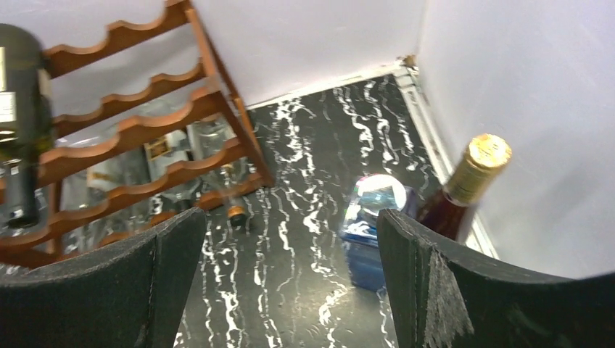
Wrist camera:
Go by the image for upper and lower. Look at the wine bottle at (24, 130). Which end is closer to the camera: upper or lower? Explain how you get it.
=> Ends: lower (17, 227); upper (32, 31)
Axis, upper to lower (right, down, forward): [0.25, 0.90, -0.35]
Result: the lower end
